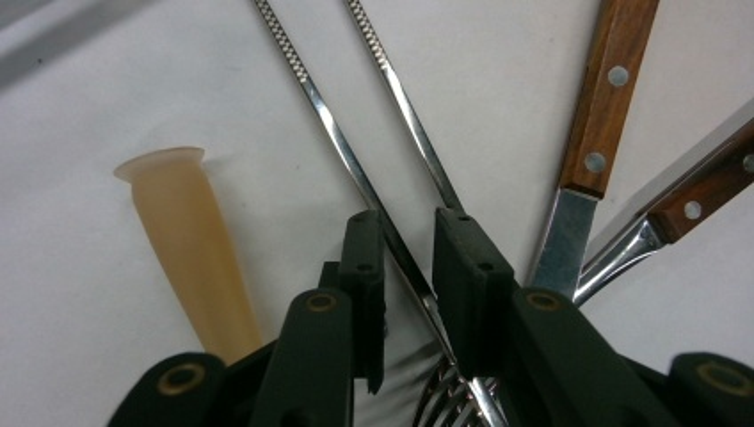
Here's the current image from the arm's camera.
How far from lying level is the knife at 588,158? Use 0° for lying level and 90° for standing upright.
2 degrees.

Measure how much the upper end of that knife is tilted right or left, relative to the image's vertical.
Right by 17 degrees.

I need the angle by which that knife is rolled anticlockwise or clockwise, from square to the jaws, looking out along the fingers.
Clockwise by 18 degrees.

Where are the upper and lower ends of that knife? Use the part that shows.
634,0 and 548,291

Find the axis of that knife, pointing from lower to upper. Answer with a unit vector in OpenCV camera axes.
(0.30, -0.95, 0.02)

